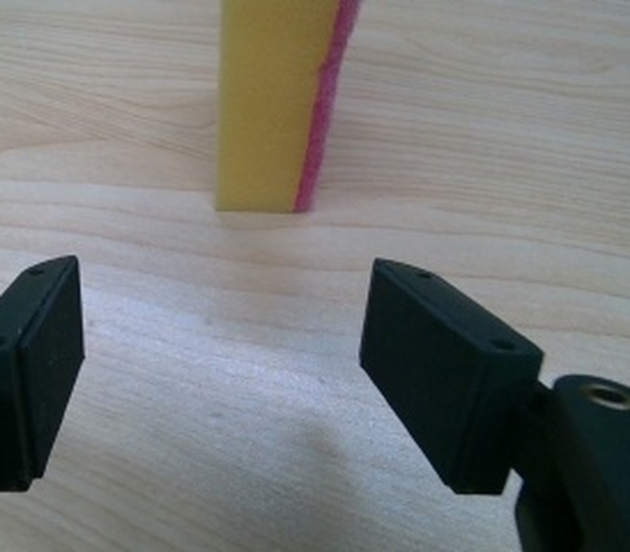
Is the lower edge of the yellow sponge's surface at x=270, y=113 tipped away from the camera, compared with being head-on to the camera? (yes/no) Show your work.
Normal (right, down, forward): [0.05, 0.83, -0.56]
Result: yes
